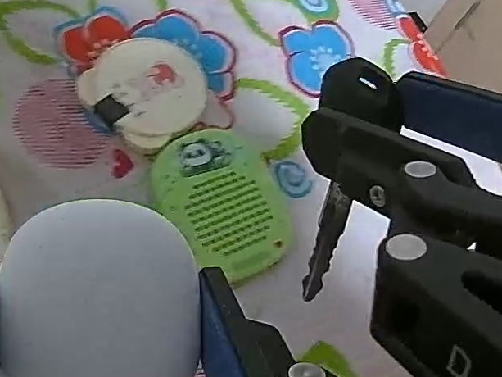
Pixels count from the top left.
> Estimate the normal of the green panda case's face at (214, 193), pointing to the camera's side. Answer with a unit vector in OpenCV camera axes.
x=0.33, y=-0.37, z=-0.87
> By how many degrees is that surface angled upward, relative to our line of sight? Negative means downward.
22
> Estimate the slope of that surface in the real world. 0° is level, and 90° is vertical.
0 deg
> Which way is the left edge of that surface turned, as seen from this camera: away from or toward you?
Toward
